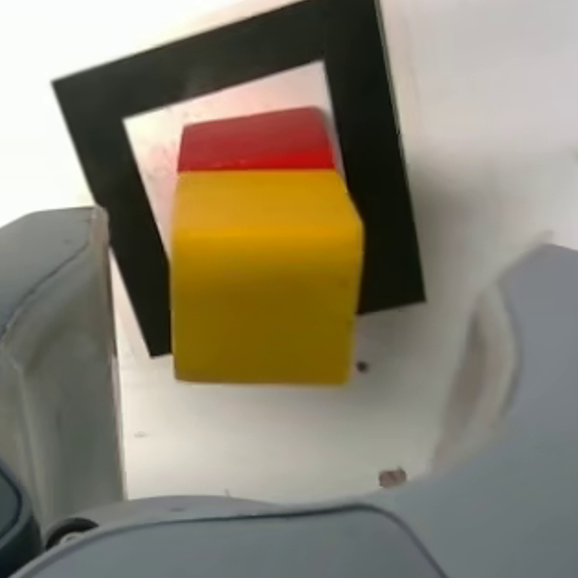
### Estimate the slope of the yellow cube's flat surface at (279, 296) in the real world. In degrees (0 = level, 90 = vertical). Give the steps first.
Normal (right, down, forward): [0.05, 0.47, -0.88]
Up: [0.08, 0.49, -0.87]
Result: 2 degrees

